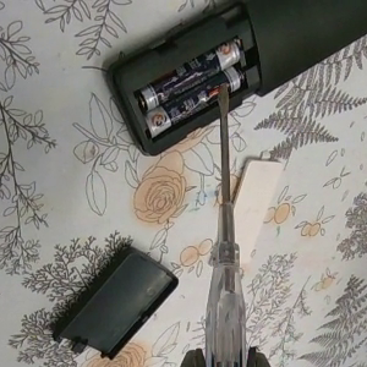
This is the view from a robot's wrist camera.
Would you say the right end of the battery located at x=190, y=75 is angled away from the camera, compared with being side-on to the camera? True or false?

True

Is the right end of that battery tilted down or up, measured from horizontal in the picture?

Up

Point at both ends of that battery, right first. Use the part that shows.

x=242, y=46 and x=140, y=104

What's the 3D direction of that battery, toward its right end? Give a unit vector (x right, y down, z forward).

(0.82, -0.51, 0.27)

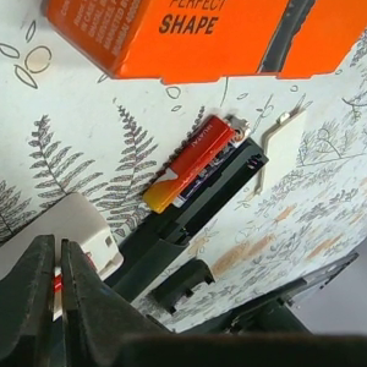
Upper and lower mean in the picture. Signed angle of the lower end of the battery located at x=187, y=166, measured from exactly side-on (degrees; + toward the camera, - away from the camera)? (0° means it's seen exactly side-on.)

-6

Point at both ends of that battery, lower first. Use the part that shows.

x=149, y=207 and x=227, y=123

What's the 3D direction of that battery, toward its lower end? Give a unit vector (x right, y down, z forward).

(-0.67, 0.73, 0.13)

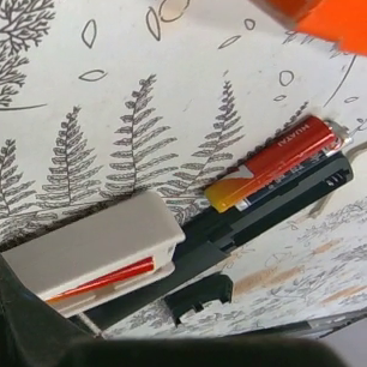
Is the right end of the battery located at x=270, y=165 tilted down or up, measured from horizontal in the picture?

Up

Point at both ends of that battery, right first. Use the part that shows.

x=335, y=120 and x=212, y=205

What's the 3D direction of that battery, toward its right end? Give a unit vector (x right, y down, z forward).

(0.78, -0.62, -0.09)

